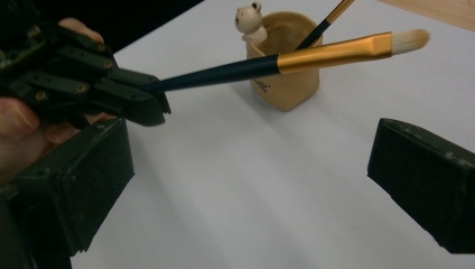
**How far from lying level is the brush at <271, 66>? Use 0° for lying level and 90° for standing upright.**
18°

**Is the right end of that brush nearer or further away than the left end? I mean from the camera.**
nearer

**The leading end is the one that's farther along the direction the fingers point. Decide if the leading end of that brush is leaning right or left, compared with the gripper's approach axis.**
left

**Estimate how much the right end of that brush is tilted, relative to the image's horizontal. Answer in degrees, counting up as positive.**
10

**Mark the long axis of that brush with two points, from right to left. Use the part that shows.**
<429, 38> and <141, 89>

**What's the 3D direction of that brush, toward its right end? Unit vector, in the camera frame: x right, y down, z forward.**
(0.80, 0.01, -0.60)

